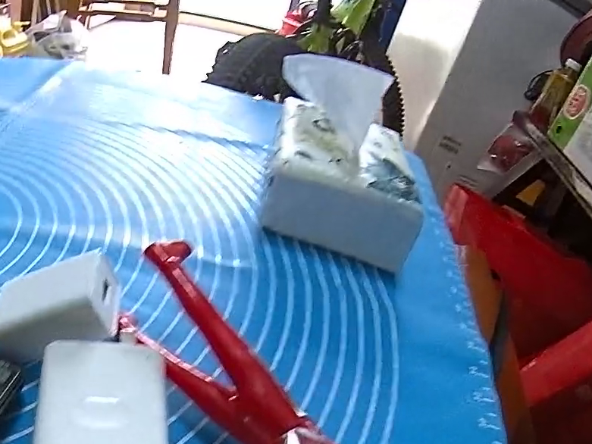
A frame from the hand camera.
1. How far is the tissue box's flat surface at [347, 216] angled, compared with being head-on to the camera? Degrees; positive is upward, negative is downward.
-26
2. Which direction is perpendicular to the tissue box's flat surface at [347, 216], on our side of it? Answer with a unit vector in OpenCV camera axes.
[-0.05, 0.46, -0.89]
